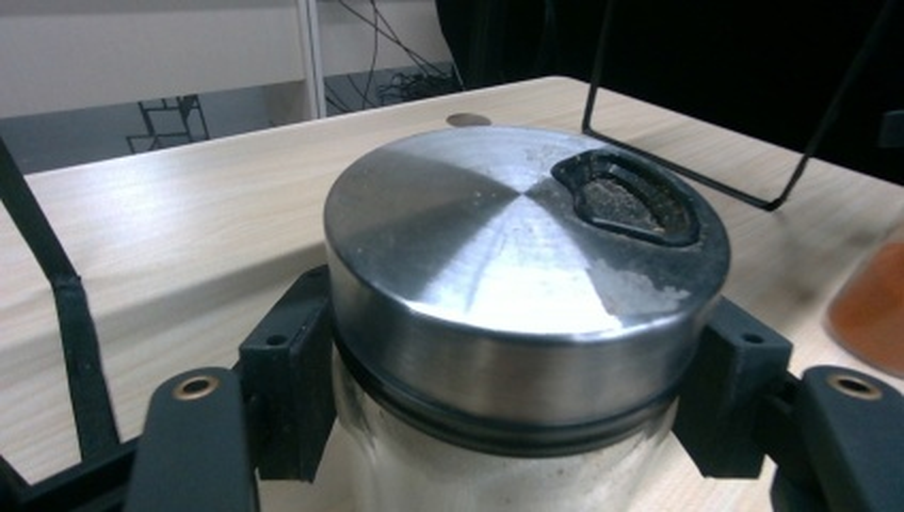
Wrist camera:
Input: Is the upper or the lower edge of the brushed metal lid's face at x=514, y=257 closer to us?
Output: The lower edge
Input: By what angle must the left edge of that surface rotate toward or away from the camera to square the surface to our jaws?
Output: Turn it away from the camera by 2 degrees
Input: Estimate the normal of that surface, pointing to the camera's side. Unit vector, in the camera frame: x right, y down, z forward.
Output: (0.04, -0.76, -0.65)
